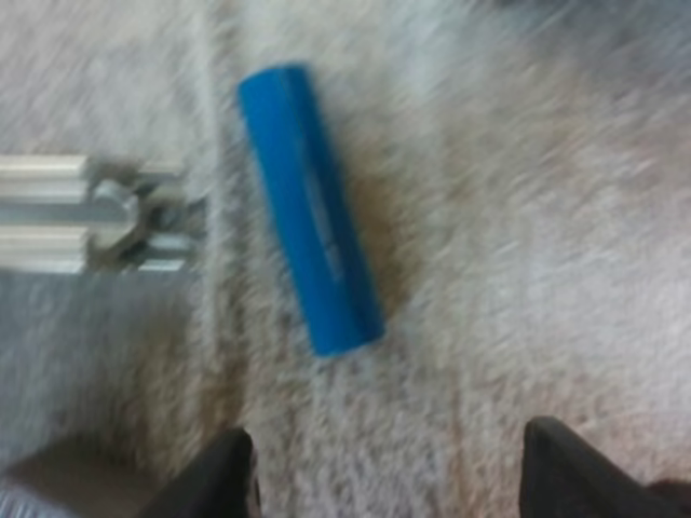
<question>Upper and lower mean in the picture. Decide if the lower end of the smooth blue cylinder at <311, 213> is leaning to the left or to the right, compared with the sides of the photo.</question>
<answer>Right</answer>
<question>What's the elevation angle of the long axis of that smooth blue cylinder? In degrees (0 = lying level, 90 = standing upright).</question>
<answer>0 degrees</answer>
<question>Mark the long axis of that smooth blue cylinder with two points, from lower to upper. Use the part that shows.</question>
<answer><351, 349> and <270, 68></answer>
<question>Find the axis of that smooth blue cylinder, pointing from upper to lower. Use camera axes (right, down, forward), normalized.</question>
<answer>(0.27, 0.96, 0.03)</answer>
